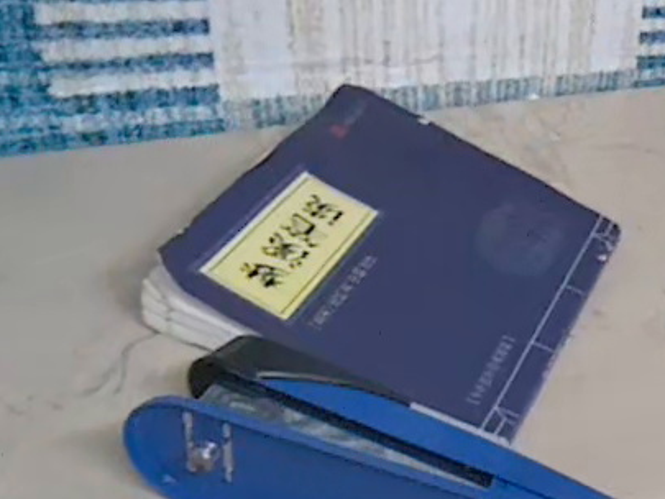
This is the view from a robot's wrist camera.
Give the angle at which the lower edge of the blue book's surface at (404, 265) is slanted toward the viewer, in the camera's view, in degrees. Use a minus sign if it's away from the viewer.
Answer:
55
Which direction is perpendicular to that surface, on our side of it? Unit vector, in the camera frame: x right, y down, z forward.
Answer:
(0.14, -0.81, -0.57)
